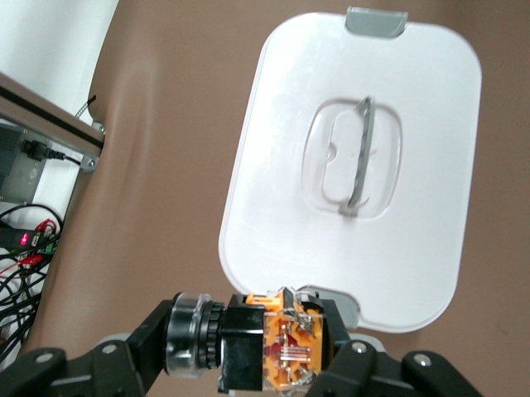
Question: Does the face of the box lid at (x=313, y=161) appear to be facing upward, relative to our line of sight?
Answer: Yes.

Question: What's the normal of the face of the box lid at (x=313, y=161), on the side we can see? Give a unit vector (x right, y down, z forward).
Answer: [-0.09, -0.16, -0.98]

